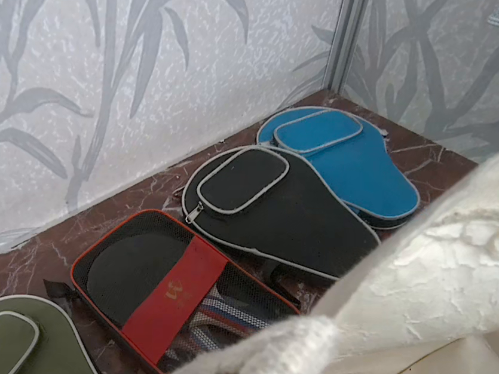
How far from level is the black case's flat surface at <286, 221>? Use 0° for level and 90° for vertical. 5 degrees.
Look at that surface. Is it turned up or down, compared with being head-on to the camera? Up.
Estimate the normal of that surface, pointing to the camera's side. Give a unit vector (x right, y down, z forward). (0.04, -0.68, -0.73)
